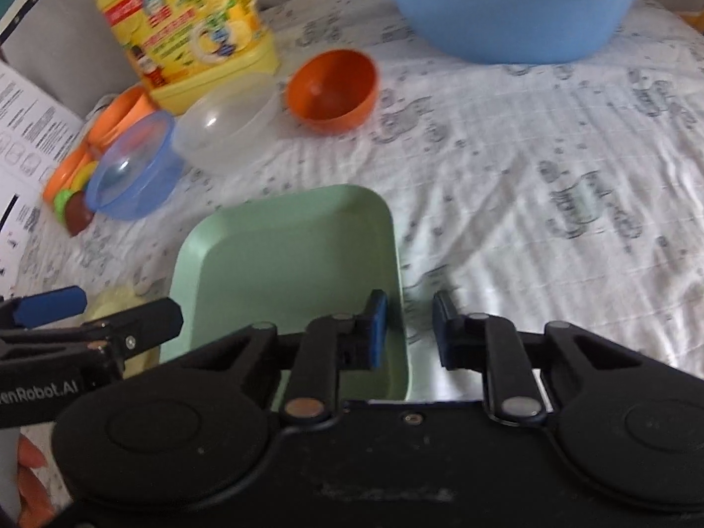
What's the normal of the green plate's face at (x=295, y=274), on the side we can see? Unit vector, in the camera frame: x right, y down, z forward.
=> x=-0.22, y=-0.69, z=-0.69
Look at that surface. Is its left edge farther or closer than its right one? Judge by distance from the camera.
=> farther
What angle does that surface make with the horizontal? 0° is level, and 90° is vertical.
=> 18 deg
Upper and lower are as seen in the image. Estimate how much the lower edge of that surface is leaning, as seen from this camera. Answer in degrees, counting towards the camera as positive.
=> 45
